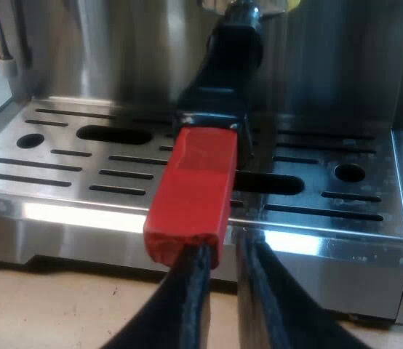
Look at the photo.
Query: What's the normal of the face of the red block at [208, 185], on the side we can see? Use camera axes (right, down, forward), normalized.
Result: [-0.01, -0.76, -0.65]
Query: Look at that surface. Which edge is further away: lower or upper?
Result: Upper.
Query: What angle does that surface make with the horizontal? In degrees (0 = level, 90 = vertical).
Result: 3°.
